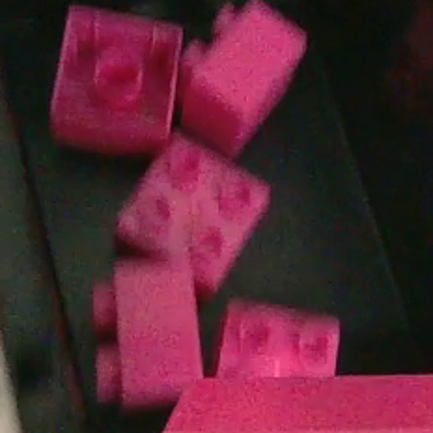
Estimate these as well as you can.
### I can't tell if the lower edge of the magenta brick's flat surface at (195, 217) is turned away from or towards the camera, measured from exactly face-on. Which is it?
Towards

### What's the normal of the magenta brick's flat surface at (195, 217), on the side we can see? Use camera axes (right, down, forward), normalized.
[0.19, -0.28, -0.94]

